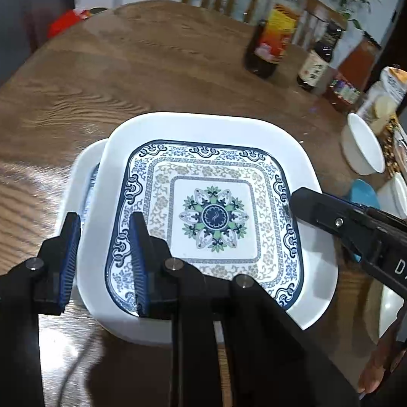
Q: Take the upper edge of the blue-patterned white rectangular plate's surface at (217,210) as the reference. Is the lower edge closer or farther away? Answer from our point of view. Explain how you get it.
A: Normal (right, down, forward): x=0.27, y=-0.40, z=-0.88
Result: closer
